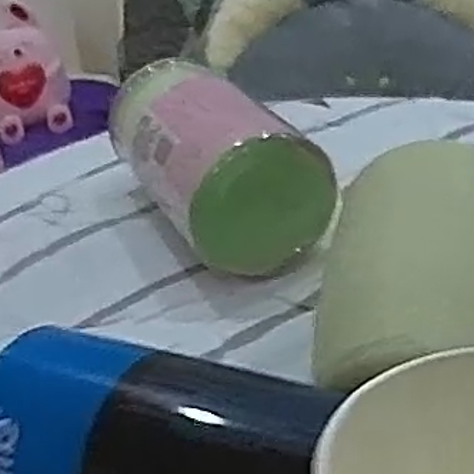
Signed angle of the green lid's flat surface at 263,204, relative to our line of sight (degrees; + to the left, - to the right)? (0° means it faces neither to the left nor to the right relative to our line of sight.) -23
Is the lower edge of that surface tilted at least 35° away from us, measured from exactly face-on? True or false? false
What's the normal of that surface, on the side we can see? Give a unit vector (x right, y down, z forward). (0.35, 0.32, -0.88)
